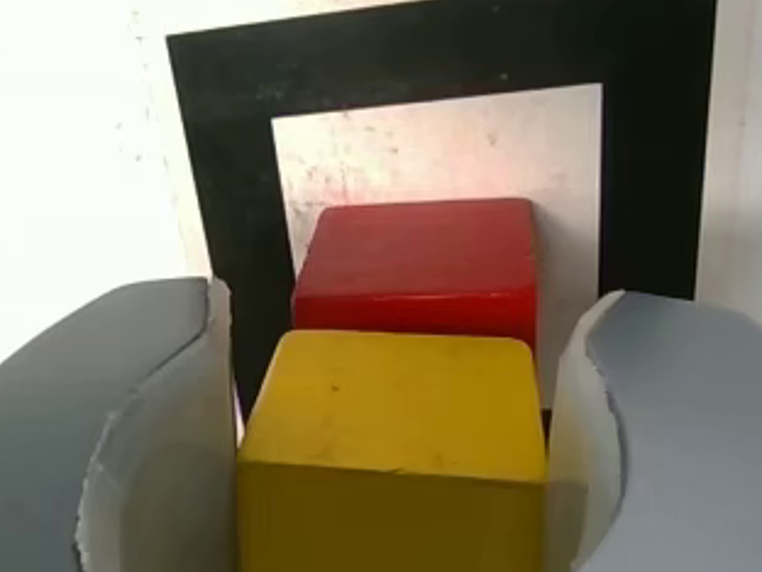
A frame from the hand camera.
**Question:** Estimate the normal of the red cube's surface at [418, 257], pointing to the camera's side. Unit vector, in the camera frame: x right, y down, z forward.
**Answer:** x=-0.05, y=-0.90, z=-0.43

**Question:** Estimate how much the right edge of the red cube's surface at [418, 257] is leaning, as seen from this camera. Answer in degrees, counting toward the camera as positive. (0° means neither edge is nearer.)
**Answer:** 5

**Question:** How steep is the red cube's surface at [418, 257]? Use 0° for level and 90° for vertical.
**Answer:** 89 degrees.

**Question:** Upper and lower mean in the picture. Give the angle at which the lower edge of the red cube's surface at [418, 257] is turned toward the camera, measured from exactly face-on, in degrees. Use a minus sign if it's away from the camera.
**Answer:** 66

